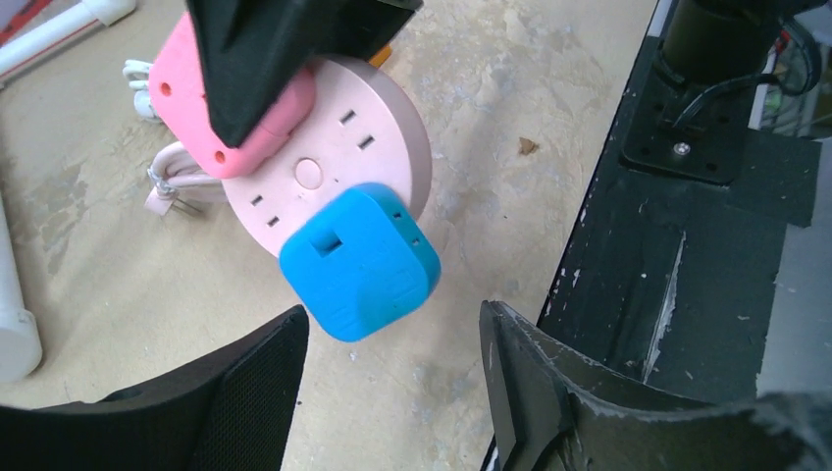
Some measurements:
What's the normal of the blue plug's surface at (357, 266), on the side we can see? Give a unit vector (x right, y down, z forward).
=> (-0.40, 0.32, -0.86)
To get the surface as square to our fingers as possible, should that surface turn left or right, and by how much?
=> turn it 26 deg right
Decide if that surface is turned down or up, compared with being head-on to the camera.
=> down
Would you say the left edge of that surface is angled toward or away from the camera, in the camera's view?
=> away
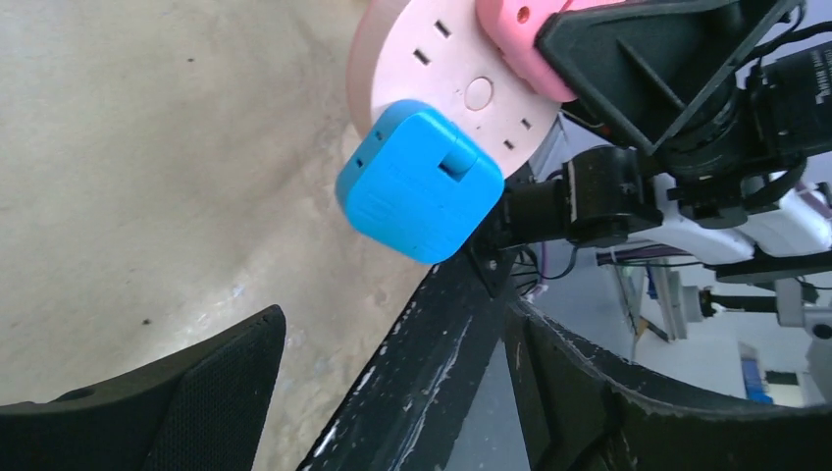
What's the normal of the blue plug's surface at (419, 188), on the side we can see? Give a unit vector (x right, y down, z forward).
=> (0.41, 0.45, -0.79)
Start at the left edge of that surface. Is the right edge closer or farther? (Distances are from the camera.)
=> farther
